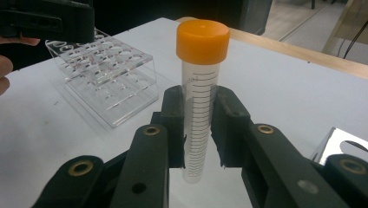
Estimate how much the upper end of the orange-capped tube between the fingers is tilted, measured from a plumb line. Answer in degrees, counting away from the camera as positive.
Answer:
2
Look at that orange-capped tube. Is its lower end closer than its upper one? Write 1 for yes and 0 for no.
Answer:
0
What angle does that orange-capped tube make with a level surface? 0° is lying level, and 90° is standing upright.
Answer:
88°
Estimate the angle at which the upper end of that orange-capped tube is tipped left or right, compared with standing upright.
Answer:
right by 1°
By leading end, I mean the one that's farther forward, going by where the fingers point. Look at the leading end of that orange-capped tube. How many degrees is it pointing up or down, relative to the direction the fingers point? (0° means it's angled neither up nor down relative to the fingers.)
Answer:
down by 67°
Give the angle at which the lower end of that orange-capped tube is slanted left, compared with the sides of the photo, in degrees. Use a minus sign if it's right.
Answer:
4
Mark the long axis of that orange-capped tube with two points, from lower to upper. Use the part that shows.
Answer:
column 193, row 183 and column 203, row 20
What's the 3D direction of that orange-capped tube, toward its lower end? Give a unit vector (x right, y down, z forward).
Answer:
x=0.00, y=0.75, z=0.66
